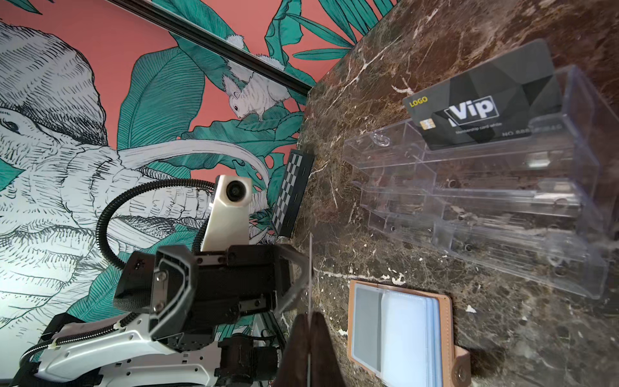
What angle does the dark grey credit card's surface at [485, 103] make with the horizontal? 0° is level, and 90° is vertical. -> 60 degrees
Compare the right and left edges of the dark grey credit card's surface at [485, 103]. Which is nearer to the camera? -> right
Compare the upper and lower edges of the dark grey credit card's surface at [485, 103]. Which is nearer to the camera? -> upper
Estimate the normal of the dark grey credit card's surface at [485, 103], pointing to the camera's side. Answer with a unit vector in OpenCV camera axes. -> (-0.65, 0.71, -0.25)
